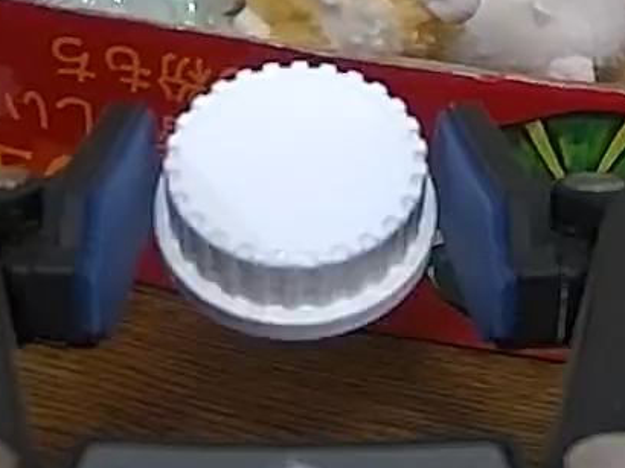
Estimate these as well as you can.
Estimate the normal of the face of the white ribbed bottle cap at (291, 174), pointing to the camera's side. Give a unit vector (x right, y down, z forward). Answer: [0.03, -0.62, -0.79]
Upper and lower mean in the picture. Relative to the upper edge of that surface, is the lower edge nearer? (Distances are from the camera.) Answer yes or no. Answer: yes
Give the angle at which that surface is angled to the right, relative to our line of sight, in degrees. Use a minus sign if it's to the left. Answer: 1
